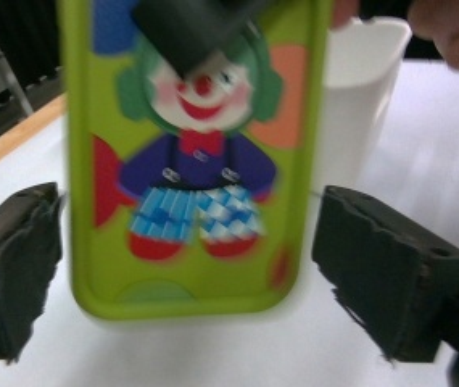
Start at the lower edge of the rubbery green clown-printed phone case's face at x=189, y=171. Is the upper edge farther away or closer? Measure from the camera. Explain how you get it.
Normal (right, down, forward): x=0.28, y=0.21, z=-0.94
Result: Closer.
